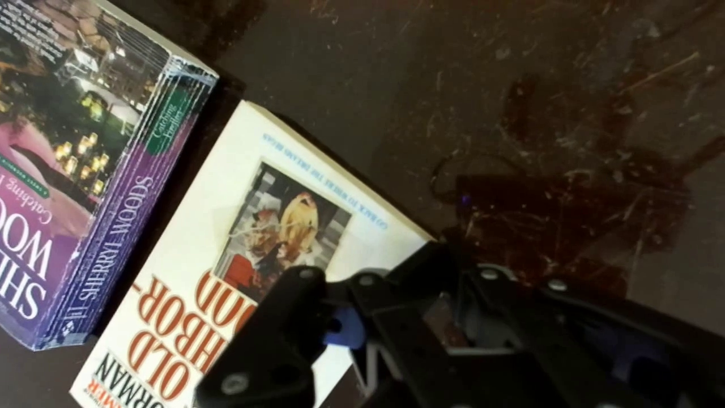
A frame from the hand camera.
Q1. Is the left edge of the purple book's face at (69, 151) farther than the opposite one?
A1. yes

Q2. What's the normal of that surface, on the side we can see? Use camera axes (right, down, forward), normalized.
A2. x=-0.25, y=0.01, z=-0.97

